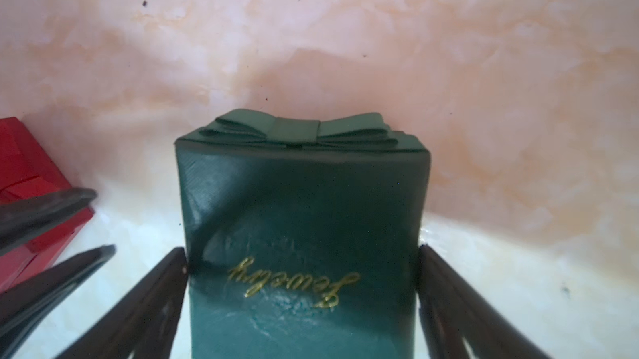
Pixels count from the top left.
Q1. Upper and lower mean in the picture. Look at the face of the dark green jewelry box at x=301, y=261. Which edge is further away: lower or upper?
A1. The lower edge

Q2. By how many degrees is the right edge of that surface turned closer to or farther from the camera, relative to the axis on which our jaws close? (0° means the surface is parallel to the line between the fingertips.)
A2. Closer to the camera by 6 degrees

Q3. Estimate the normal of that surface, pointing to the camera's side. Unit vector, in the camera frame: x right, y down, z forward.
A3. x=-0.04, y=0.36, z=-0.93

